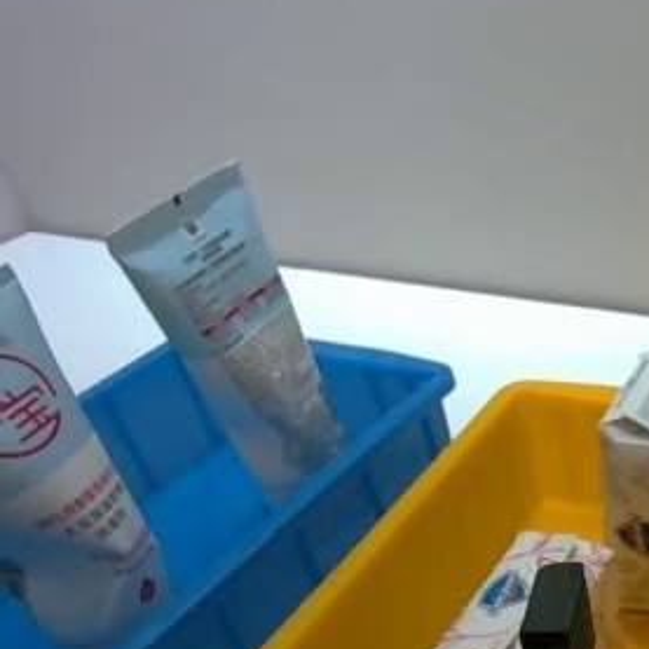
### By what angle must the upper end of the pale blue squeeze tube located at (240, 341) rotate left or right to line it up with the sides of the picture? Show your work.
Ends: upper (161, 180); lower (311, 487)
Result: turn it right by 26°

